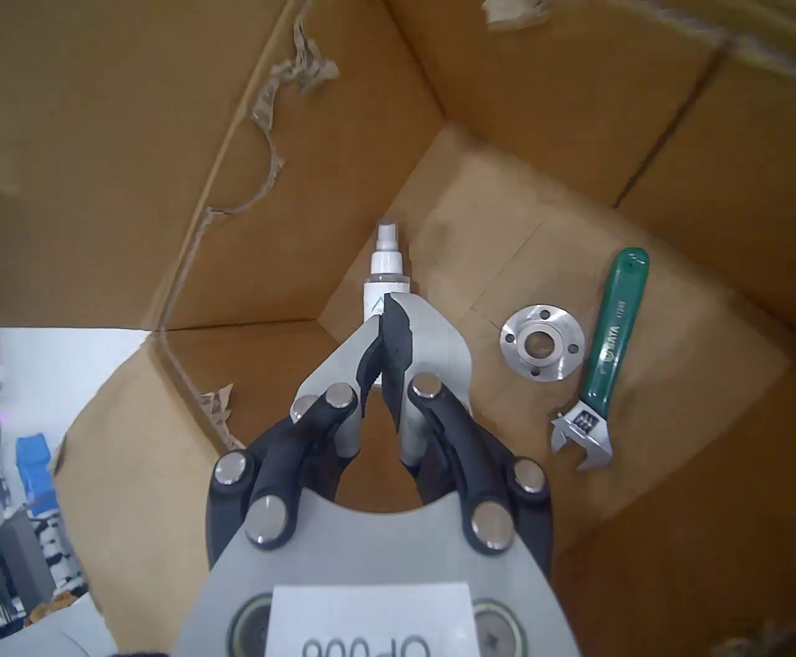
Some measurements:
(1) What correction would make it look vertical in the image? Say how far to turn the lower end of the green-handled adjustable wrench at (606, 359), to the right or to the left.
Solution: turn it 16° right
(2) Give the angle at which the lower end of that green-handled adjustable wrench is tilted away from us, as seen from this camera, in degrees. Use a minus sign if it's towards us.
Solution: 8
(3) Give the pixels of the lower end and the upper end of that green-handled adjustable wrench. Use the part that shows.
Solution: (573, 467) and (635, 247)
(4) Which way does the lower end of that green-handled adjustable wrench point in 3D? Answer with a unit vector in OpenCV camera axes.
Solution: (-0.18, 0.97, 0.18)
